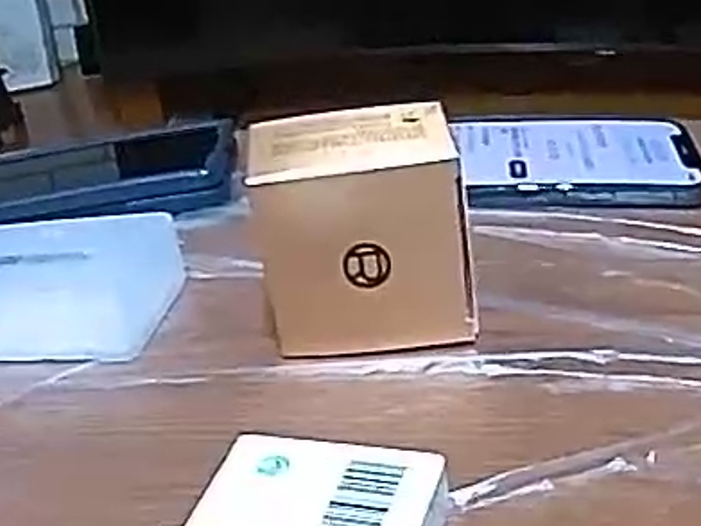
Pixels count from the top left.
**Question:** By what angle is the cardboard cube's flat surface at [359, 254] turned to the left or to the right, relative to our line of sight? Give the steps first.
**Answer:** Normal (right, down, forward): x=0.00, y=0.42, z=-0.91
Result: Right by 1°

